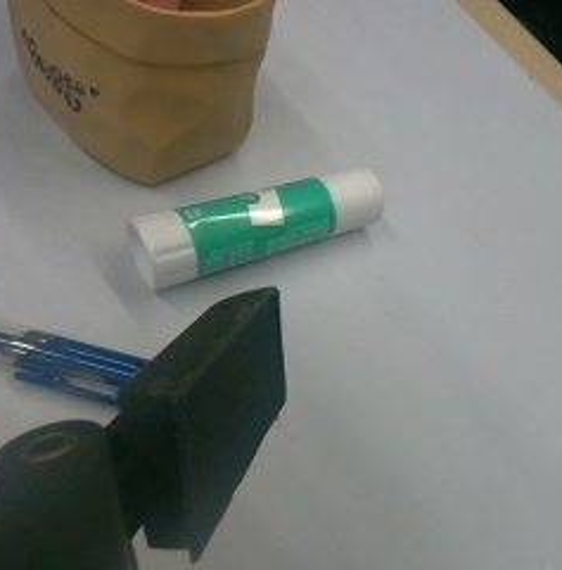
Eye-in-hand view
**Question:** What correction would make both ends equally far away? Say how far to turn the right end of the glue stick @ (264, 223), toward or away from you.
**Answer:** Turn it 25 deg toward me

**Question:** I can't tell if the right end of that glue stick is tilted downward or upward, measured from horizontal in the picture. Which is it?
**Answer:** Upward

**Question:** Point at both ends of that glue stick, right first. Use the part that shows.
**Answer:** (382, 190) and (133, 260)

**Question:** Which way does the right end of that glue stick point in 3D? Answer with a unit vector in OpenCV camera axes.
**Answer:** [0.86, -0.33, 0.39]

